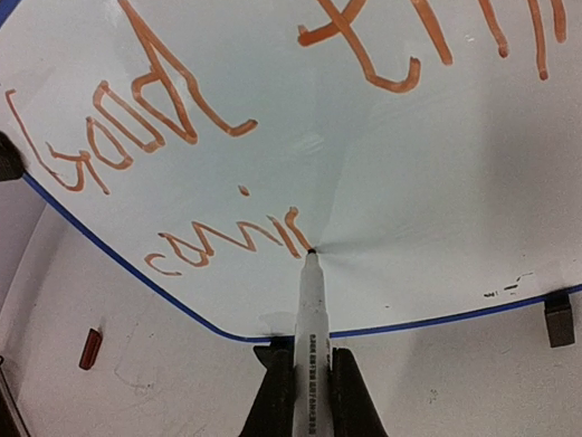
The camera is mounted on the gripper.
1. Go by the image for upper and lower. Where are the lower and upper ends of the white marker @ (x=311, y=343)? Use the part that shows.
(x=309, y=436) and (x=313, y=250)
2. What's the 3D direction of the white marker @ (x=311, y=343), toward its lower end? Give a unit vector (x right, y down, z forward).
(-0.06, 0.39, -0.92)
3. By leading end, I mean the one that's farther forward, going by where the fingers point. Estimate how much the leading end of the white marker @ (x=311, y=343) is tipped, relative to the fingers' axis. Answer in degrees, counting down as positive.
10
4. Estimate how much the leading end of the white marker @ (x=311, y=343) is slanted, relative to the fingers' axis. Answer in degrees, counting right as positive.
1
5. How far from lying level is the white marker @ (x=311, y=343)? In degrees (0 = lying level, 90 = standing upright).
36°.
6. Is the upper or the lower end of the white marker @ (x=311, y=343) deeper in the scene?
The upper end.
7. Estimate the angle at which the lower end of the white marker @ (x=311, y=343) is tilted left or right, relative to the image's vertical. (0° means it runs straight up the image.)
1° left.
